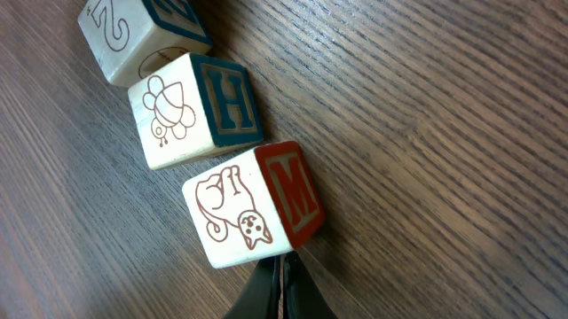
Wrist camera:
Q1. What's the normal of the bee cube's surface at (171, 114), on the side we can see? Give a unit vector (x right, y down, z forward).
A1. x=-0.44, y=0.13, z=-0.89

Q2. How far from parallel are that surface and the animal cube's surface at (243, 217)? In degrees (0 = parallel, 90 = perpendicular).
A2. 5°.

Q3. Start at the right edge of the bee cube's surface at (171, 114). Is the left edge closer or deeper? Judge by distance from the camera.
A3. Deeper.

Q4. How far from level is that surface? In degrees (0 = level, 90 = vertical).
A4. 0°.

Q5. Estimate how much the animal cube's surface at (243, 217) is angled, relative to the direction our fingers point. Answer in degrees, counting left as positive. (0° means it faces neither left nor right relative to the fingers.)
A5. 25

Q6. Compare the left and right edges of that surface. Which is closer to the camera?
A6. Right.

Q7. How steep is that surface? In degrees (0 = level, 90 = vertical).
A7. 5°.

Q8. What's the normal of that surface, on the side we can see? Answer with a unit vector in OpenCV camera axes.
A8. x=-0.40, y=0.06, z=-0.91

